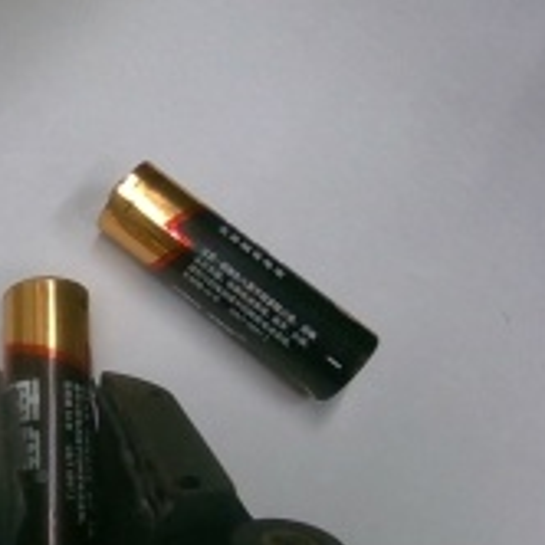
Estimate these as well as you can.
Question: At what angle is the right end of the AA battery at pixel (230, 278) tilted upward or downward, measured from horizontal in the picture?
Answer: down by 38 degrees

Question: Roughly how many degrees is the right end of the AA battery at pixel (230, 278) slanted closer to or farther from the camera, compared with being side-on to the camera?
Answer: 0 degrees

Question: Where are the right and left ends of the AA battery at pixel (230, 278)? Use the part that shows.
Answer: (352, 376) and (115, 187)

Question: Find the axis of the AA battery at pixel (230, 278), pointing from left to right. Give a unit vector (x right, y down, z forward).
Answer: (0.77, 0.64, 0.03)

